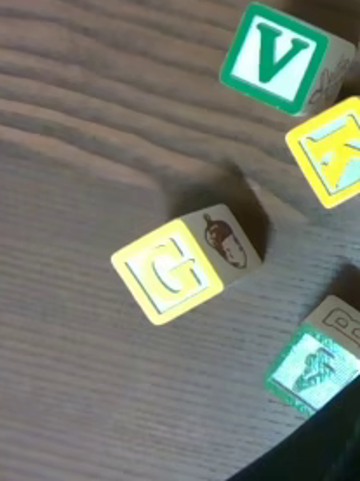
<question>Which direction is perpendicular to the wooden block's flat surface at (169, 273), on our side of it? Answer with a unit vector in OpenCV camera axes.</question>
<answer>(-0.49, 0.22, -0.84)</answer>
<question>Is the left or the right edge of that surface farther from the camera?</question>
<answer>left</answer>
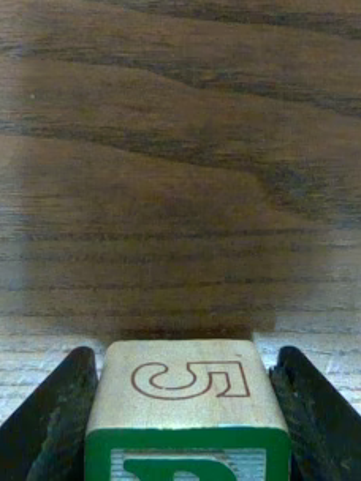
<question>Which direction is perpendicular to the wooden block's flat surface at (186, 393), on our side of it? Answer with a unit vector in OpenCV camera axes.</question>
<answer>(-0.03, -0.96, -0.28)</answer>
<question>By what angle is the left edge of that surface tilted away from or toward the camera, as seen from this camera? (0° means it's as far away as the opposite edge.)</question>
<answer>away by 2 degrees</answer>
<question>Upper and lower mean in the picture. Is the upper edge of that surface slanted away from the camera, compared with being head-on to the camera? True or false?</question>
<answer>true</answer>
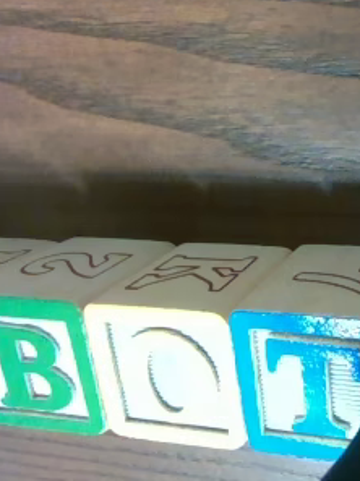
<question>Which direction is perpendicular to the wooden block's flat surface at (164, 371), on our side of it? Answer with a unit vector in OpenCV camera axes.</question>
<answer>(-0.55, 0.35, -0.76)</answer>
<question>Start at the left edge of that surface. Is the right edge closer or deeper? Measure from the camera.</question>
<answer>closer</answer>
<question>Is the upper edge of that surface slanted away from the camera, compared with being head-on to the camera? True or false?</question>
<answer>false</answer>
